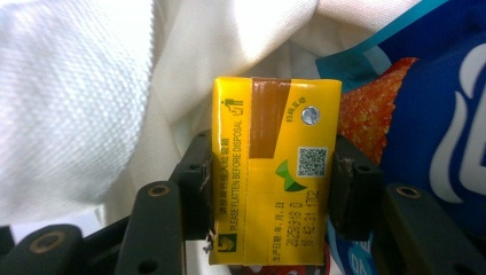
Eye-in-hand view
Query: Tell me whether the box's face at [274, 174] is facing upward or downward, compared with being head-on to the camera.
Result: Downward.
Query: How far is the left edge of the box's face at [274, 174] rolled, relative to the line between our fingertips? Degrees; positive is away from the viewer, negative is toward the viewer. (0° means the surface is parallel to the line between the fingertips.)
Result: -1
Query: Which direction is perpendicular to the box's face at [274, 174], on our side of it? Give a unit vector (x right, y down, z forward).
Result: [0.03, 0.16, -0.99]
